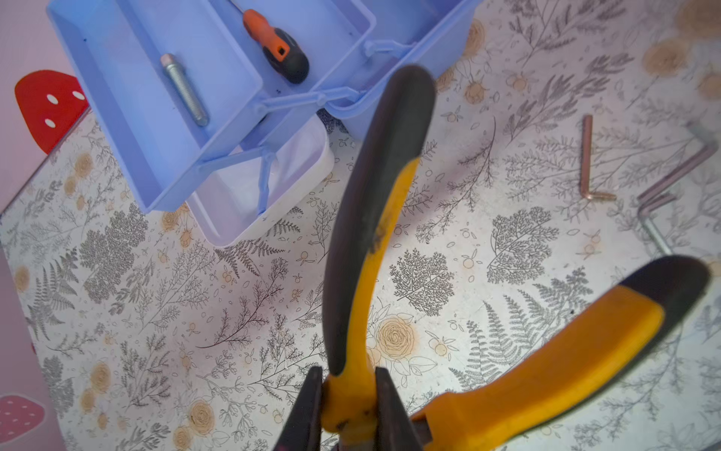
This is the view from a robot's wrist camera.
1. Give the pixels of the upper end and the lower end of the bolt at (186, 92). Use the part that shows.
(164, 54) and (205, 125)
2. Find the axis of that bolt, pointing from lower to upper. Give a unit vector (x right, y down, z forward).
(-0.55, -0.82, 0.13)
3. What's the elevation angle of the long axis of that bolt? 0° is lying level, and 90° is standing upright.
5 degrees
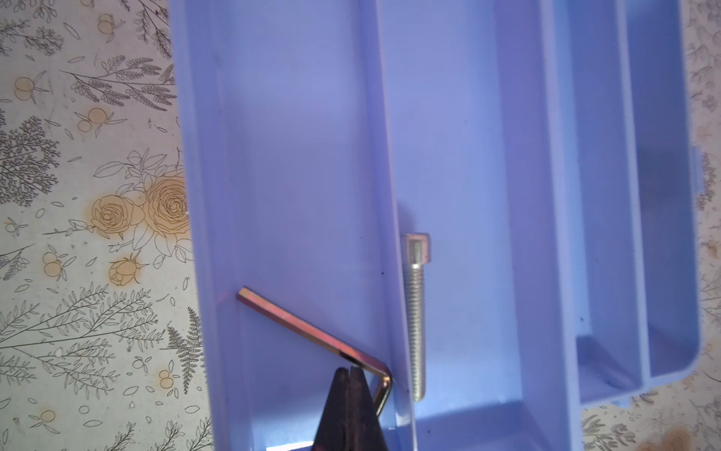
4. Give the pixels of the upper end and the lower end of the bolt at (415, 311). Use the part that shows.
(412, 233) and (419, 401)
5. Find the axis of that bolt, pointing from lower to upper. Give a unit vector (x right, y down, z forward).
(-0.06, -1.00, -0.05)
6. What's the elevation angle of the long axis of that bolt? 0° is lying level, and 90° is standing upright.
4 degrees
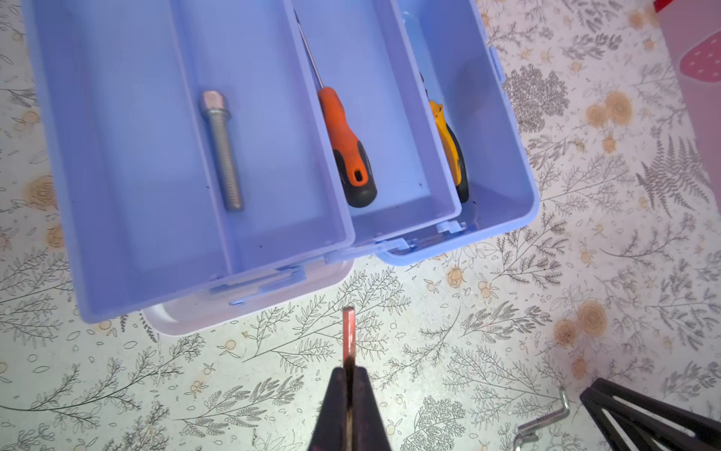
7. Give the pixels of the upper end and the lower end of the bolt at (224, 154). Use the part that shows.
(211, 90) and (236, 210)
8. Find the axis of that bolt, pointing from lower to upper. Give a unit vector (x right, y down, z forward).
(-0.22, -0.97, 0.04)
